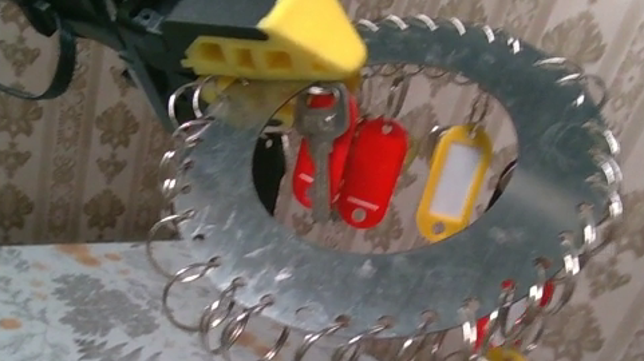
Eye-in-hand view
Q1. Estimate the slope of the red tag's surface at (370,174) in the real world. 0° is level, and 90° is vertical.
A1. 86°

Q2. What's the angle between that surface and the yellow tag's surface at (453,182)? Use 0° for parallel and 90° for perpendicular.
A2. 28°

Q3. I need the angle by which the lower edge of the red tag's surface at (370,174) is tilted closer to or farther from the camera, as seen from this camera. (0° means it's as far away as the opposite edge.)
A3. 14° farther

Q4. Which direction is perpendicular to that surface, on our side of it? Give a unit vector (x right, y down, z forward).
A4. [-0.07, 0.25, -0.97]

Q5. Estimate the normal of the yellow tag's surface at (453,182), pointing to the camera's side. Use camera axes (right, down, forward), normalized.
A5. [-0.48, 0.02, -0.88]

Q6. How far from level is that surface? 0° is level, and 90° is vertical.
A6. 90°

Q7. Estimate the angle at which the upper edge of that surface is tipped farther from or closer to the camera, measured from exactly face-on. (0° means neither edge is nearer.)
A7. 1° closer

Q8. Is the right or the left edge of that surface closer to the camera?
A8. right

